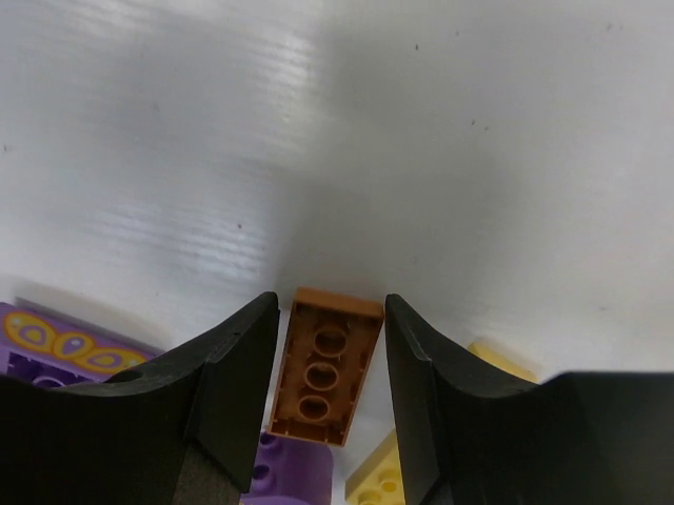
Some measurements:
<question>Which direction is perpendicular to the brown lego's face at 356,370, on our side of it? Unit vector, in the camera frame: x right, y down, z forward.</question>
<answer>x=-0.04, y=0.33, z=-0.94</answer>
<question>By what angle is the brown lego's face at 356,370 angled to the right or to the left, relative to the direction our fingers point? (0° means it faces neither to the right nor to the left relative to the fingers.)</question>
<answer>0 degrees.</answer>
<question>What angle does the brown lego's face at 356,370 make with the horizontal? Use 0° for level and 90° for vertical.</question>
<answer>4 degrees.</answer>
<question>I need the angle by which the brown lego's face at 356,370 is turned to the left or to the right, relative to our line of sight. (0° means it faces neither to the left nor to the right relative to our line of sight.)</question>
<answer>0 degrees.</answer>
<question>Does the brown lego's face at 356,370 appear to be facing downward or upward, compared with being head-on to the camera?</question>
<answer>Down.</answer>
